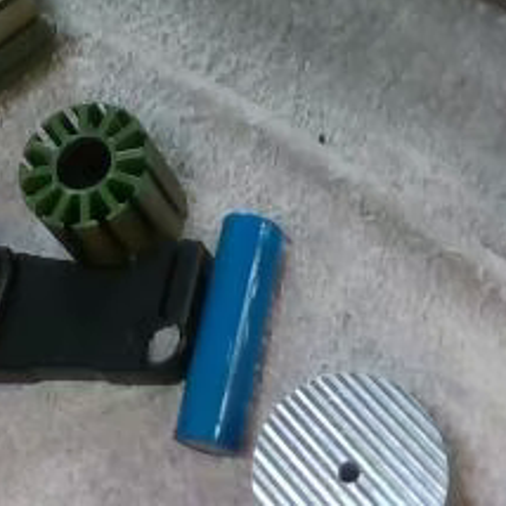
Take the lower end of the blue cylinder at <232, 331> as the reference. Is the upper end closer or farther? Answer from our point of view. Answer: Farther
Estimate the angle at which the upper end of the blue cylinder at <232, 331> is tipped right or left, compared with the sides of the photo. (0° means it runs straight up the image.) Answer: 11° right
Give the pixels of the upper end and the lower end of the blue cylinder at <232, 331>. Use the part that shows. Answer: <254, 215> and <209, 452>
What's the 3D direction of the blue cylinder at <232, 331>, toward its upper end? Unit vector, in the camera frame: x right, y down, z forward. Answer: [0.18, -0.93, 0.31]
